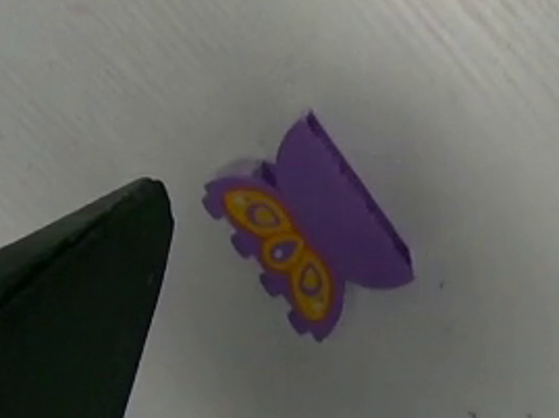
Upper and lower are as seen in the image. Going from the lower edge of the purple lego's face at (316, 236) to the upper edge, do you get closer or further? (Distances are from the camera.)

closer

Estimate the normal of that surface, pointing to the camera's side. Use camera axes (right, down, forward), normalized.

[-0.11, 0.23, -0.97]

